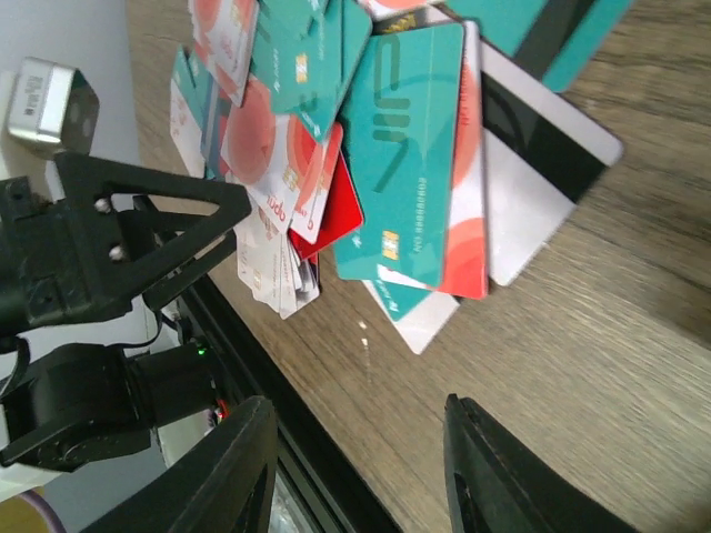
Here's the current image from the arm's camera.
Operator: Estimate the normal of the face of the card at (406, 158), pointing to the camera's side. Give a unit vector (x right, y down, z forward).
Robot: x=-0.78, y=0.21, z=-0.59
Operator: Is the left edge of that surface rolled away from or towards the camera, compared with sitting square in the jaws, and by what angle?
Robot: Away by 51 deg
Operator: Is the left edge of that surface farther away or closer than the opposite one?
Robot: Farther away
